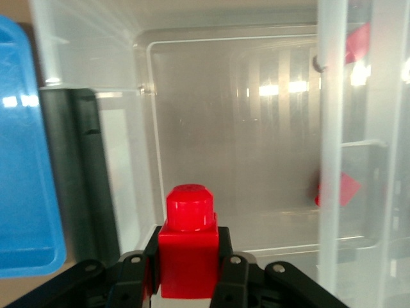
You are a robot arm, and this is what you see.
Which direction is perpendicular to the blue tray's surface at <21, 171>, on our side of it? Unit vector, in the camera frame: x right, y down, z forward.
x=0.03, y=0.20, z=-0.98
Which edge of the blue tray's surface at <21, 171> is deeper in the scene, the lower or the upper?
the lower edge
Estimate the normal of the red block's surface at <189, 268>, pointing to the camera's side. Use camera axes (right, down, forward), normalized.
x=-0.07, y=0.01, z=-1.00
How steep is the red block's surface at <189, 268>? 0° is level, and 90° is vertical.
12°
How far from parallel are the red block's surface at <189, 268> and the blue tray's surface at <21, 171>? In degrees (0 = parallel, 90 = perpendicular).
12°
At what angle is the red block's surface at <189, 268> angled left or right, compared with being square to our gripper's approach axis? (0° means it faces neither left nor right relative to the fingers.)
left by 3°
